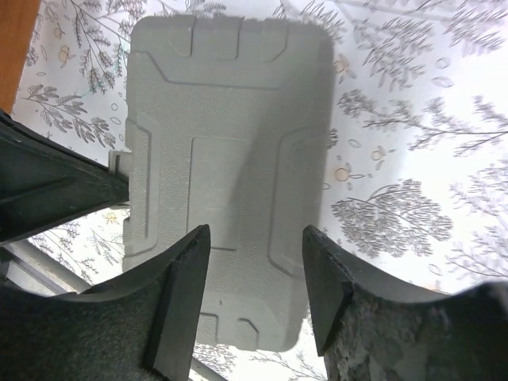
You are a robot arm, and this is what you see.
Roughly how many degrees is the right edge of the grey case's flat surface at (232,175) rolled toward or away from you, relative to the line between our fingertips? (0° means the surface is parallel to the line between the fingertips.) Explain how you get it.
Normal (right, down, forward): [-0.12, 0.10, -0.99]
Line between the fingertips: [1.00, 0.00, -0.02]
Result: toward by 6°
